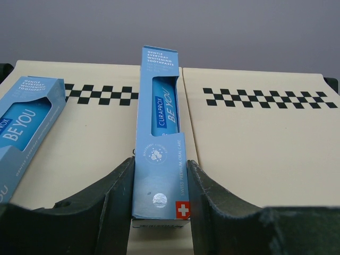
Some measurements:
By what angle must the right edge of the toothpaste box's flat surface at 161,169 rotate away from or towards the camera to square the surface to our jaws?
Turn it towards the camera by 7°

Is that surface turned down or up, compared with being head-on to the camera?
Up

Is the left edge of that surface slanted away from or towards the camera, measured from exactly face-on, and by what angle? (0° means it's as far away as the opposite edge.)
Towards the camera by 5°

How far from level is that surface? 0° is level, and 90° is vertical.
10°

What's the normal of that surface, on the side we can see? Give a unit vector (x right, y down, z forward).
(0.12, -0.56, -0.82)

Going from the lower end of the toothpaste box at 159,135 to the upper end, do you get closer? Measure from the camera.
No

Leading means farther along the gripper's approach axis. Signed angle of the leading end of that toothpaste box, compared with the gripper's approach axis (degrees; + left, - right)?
2

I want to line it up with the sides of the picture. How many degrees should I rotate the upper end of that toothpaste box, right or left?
Turn it right by 1°

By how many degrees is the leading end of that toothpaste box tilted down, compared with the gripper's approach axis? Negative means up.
-7

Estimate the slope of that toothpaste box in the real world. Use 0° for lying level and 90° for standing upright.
8°

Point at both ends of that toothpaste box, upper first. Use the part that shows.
158,46 and 160,227

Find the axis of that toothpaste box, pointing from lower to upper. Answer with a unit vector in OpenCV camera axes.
(-0.04, -0.81, 0.58)

